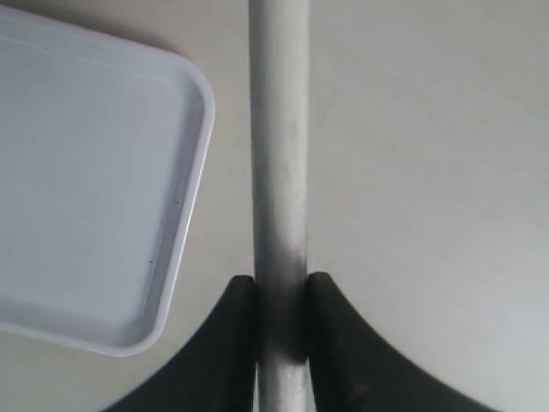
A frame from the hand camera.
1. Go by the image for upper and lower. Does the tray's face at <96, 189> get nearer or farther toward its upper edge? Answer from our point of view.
nearer
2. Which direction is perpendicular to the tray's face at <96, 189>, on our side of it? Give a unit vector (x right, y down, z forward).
x=0.02, y=0.23, z=-0.97
